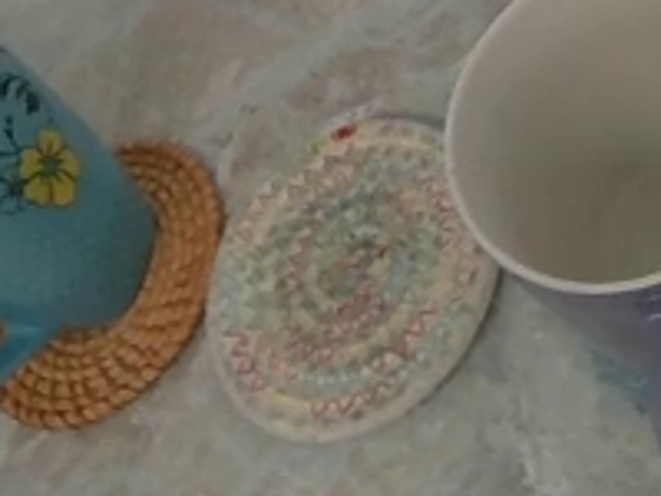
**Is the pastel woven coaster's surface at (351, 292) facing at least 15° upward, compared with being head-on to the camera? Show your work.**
Normal (right, down, forward): (-0.52, -0.41, -0.75)
Result: yes

